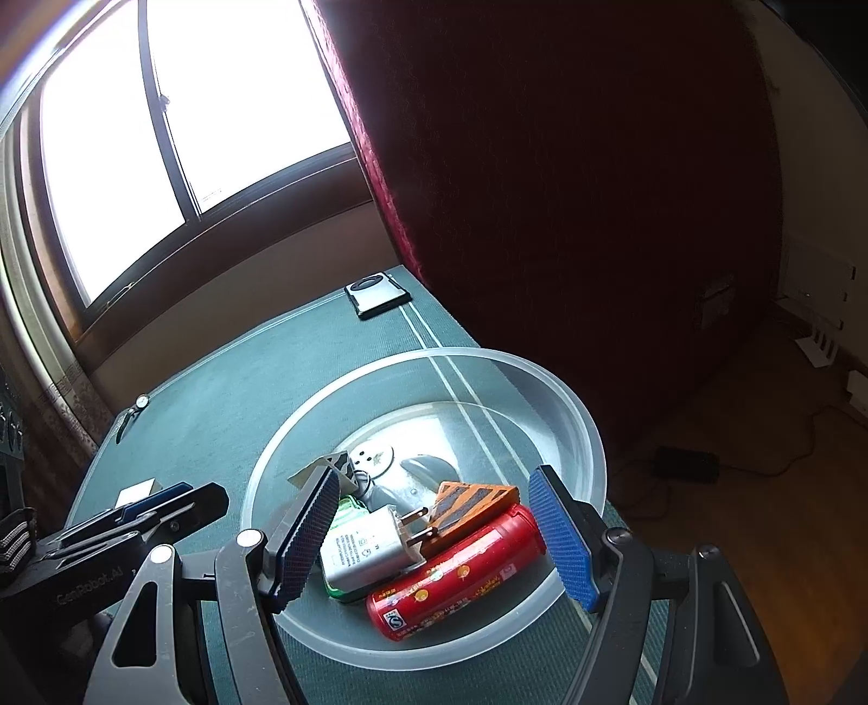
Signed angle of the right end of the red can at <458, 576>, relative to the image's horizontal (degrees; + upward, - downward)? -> 32
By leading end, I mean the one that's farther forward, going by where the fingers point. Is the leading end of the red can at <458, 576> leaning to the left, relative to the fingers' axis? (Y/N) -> N
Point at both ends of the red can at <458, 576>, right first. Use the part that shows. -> <537, 520> and <373, 623>
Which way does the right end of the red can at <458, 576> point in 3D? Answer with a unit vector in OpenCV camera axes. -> (0.84, -0.45, 0.30)
